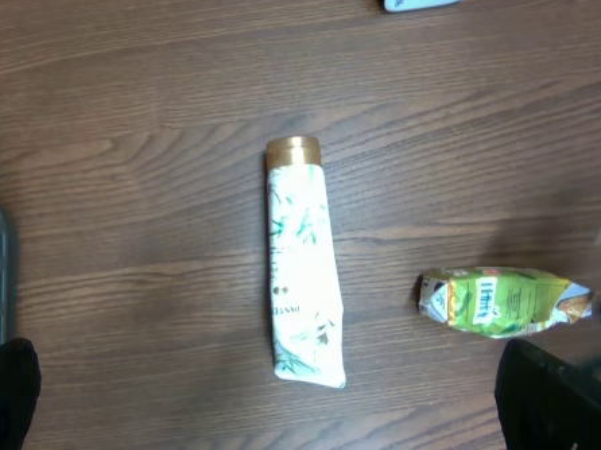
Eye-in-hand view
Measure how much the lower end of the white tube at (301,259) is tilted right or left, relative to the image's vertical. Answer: right by 4°
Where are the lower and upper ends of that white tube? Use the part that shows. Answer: (311,388) and (292,137)
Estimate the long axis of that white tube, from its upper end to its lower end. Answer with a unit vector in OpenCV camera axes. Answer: (0.08, 0.99, -0.11)
